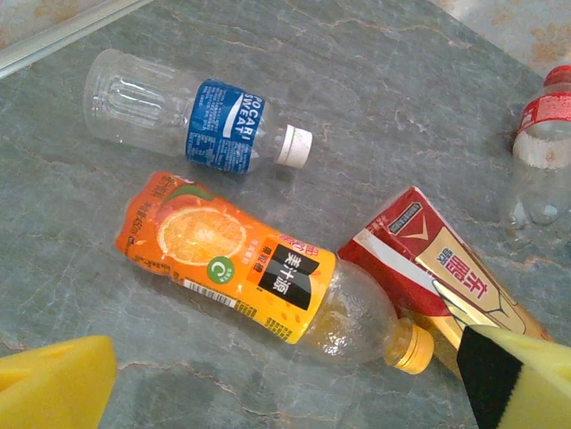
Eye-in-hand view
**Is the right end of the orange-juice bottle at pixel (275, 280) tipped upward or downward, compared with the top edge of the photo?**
Downward.

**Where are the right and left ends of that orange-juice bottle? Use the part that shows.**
(428, 362) and (130, 201)

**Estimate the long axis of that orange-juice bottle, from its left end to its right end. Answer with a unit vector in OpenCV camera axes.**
(0.88, 0.48, 0.04)

